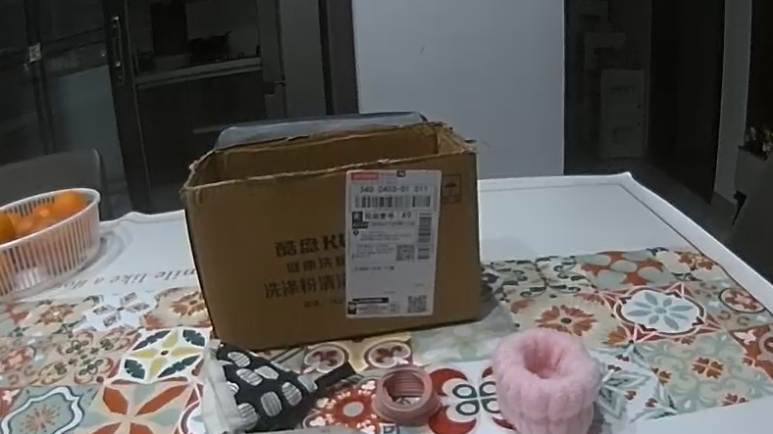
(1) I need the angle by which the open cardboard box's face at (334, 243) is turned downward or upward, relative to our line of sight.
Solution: 22 deg downward.
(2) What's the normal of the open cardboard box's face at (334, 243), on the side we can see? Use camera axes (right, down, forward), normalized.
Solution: (0.11, 0.33, -0.94)
